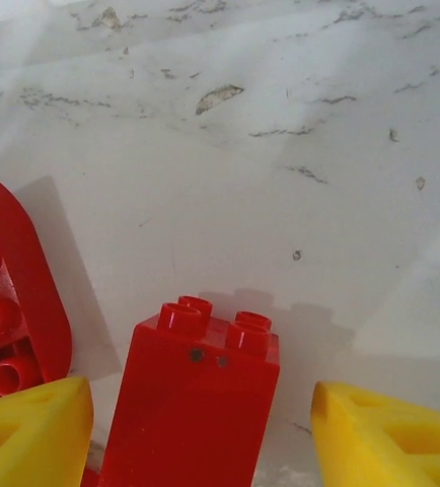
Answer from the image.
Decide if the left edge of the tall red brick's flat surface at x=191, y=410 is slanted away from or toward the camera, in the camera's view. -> Away.
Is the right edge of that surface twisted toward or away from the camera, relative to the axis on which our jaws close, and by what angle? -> 8 deg toward.
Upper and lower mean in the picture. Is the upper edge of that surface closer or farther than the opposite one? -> Closer.
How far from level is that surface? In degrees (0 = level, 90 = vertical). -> 6 deg.
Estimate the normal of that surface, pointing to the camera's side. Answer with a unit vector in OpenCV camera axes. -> (-0.10, 0.09, -0.99)
